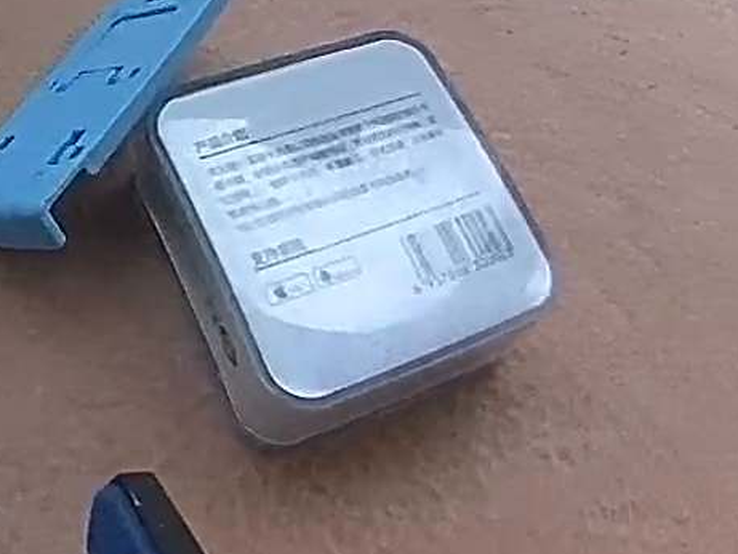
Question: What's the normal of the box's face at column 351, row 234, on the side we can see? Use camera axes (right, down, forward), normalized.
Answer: x=0.32, y=-0.45, z=-0.83

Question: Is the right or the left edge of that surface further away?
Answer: The right edge

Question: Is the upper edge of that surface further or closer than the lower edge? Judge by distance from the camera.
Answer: Further

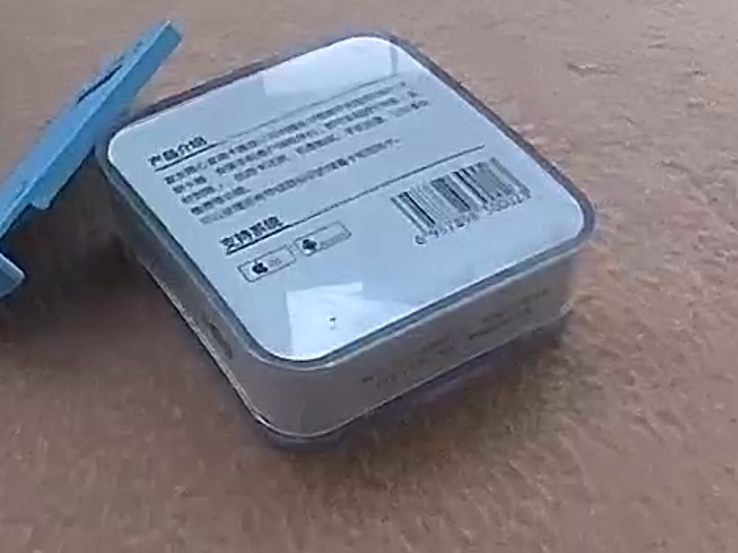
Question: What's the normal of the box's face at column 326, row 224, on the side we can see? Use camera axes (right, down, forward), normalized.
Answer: x=0.04, y=-0.65, z=-0.76

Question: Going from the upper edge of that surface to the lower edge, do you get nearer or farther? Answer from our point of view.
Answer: Nearer

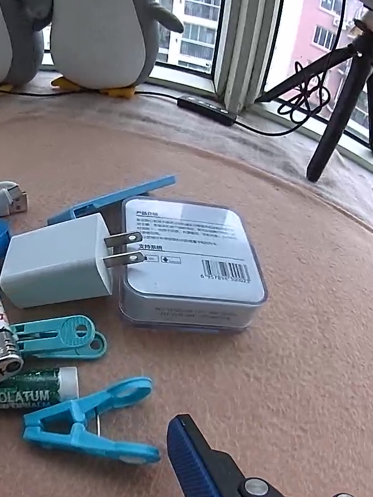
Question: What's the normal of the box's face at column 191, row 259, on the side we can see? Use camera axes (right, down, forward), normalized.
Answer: x=0.24, y=-0.70, z=-0.68

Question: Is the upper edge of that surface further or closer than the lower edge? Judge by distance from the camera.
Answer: Further

